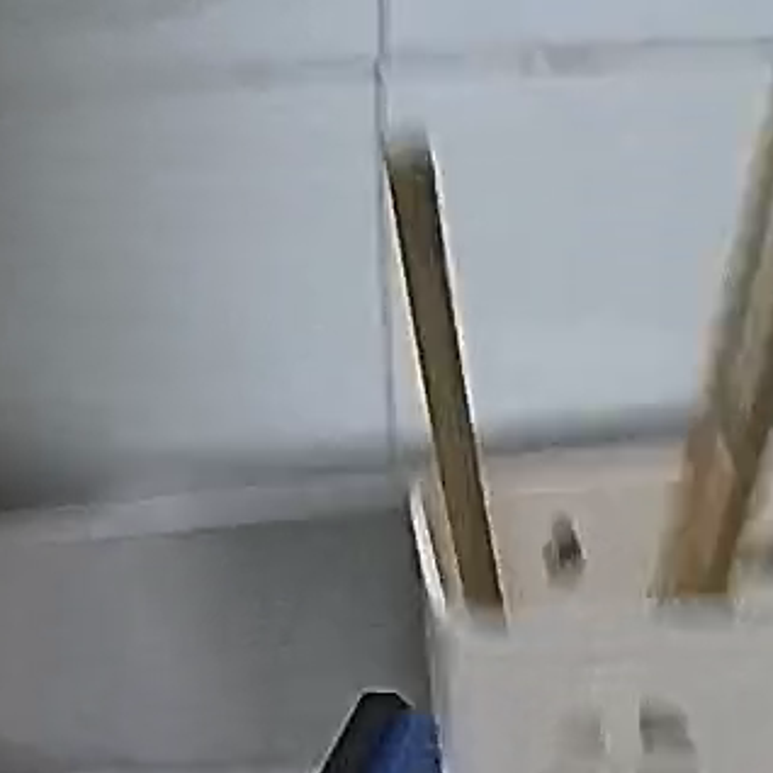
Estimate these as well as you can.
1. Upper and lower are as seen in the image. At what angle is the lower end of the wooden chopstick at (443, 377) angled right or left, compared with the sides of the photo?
Right by 9°
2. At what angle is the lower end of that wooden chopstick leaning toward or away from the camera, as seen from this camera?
Away from the camera by 39°
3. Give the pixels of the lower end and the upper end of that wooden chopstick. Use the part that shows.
(485, 613) and (406, 140)
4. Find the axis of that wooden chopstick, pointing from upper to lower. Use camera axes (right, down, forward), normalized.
(0.15, 0.78, 0.61)
